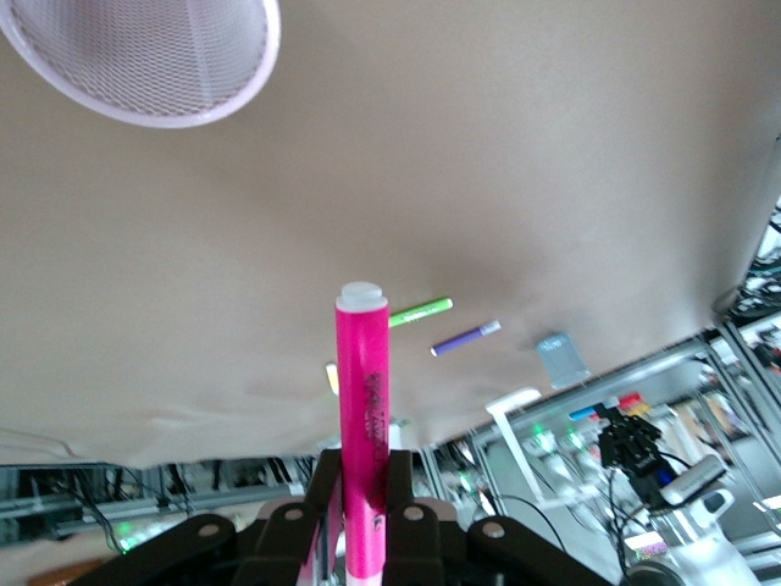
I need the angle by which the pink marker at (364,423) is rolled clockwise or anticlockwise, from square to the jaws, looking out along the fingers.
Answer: Clockwise by 3°
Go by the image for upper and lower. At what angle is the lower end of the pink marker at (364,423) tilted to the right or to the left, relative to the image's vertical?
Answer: 0°
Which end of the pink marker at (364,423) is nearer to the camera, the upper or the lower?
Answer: Upper
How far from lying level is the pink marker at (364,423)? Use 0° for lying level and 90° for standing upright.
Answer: 41°
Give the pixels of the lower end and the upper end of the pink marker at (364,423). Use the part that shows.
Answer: (364,585) and (365,282)
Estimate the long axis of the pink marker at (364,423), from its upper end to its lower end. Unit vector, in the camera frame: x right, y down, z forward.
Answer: (-0.02, 0.95, 0.32)
